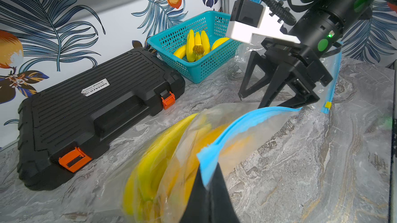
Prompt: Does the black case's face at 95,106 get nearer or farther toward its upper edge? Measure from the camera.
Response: farther

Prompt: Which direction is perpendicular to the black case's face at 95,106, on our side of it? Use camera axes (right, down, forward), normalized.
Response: [-0.12, -0.61, -0.78]

